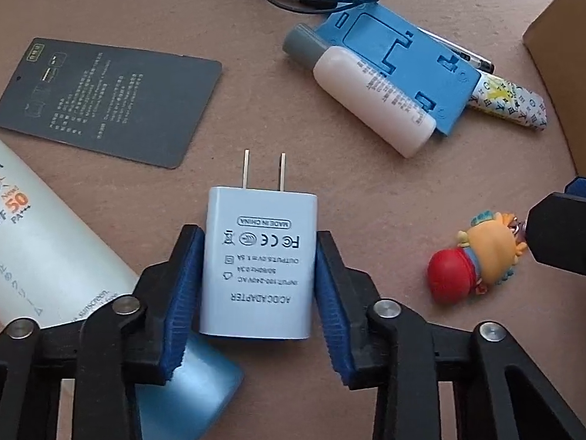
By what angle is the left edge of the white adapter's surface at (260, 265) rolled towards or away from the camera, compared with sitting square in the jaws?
4 degrees towards.
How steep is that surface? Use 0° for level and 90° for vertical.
2 degrees.
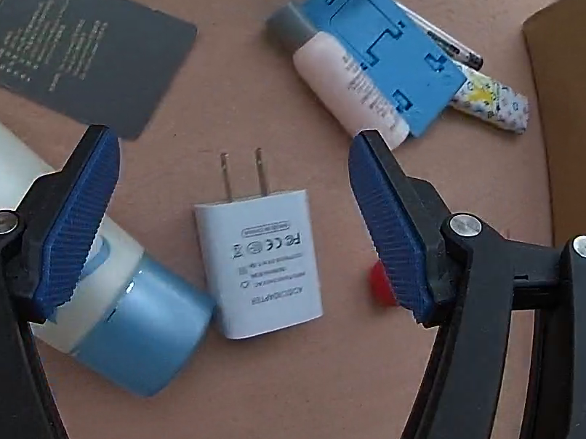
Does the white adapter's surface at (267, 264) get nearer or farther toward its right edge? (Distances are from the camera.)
Farther.
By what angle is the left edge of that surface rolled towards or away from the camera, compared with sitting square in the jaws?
15 degrees towards.
